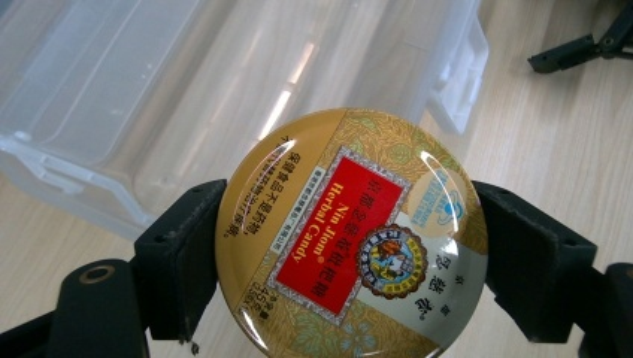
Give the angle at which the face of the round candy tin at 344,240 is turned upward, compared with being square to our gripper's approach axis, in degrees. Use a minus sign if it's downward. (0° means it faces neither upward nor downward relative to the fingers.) 26
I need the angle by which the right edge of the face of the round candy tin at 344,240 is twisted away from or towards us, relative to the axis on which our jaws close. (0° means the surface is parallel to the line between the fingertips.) 0 degrees.
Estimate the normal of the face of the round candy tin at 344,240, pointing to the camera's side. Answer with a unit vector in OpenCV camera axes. x=0.00, y=-0.14, z=-0.99
